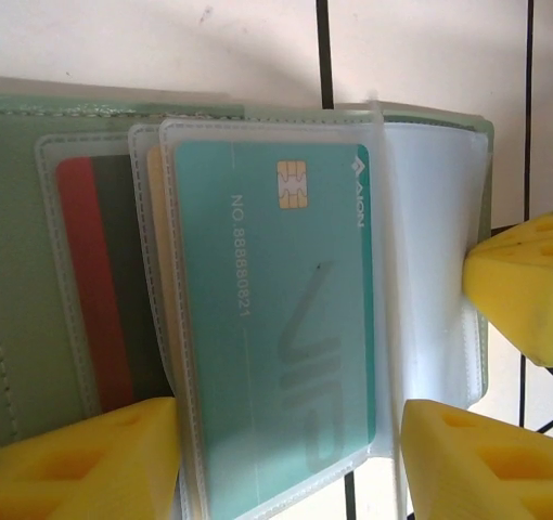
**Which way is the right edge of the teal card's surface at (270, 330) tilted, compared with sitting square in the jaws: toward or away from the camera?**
away

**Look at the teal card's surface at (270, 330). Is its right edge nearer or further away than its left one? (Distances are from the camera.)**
further away

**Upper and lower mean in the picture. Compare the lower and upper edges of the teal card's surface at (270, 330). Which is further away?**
lower

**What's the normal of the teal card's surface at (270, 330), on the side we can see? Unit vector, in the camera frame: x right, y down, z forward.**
[0.56, 0.09, -0.83]

